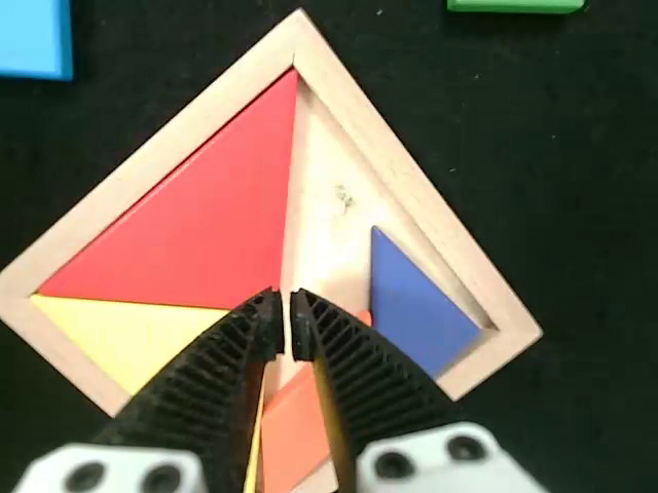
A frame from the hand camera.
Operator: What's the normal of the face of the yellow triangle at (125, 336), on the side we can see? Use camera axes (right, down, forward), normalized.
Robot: [0.07, 0.30, -0.95]
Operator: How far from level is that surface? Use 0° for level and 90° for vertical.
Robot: 4°
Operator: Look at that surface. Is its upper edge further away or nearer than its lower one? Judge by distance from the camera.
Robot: Nearer
